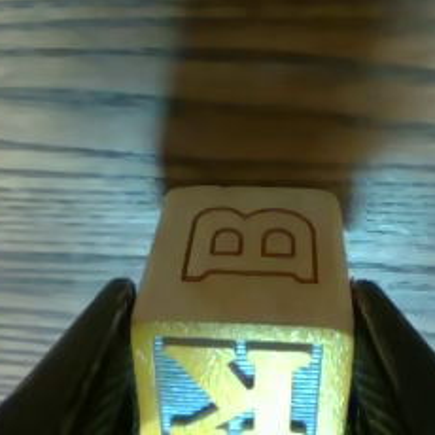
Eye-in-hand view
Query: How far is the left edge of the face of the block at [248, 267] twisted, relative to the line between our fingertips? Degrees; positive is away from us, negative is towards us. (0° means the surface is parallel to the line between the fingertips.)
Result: 1
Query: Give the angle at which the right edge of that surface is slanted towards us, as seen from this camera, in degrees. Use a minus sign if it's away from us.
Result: 1
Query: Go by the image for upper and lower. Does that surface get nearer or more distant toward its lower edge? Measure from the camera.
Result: Nearer
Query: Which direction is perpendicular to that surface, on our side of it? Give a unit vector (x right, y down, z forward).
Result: x=-0.04, y=-0.75, z=-0.66
